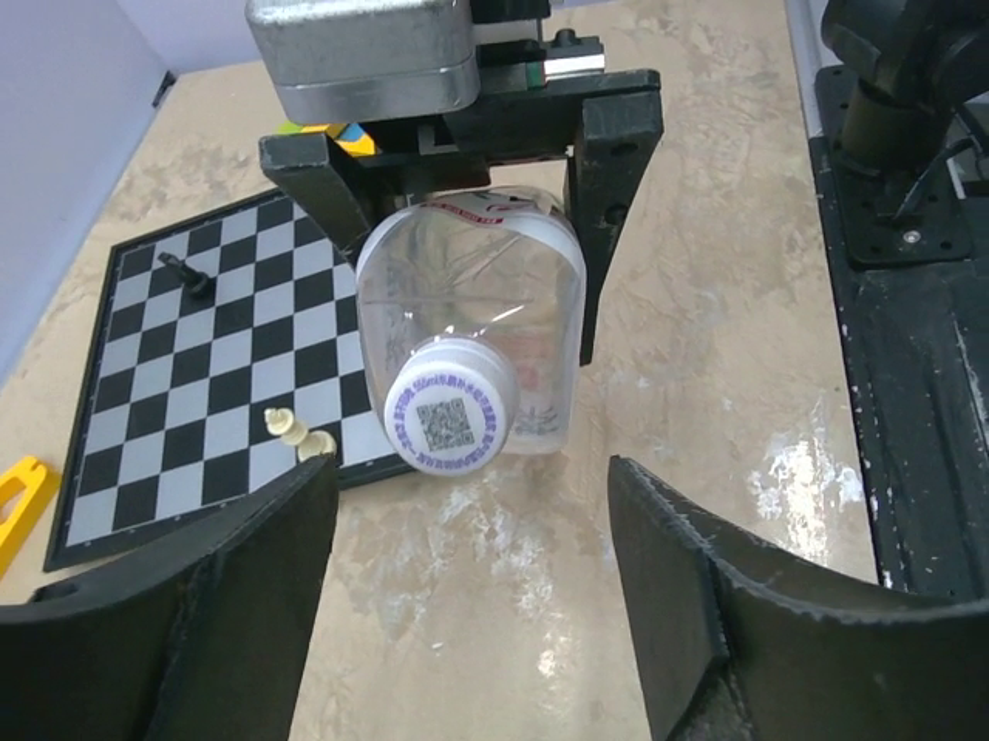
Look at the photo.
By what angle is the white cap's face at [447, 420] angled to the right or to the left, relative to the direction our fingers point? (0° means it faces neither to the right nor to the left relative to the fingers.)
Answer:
7 degrees left
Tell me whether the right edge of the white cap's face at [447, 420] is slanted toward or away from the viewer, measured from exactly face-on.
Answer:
toward
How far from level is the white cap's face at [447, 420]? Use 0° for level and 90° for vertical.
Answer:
49 degrees
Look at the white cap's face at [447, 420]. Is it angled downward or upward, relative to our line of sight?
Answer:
down
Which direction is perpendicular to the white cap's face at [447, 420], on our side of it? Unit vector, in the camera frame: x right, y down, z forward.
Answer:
[-0.11, 0.32, -0.94]
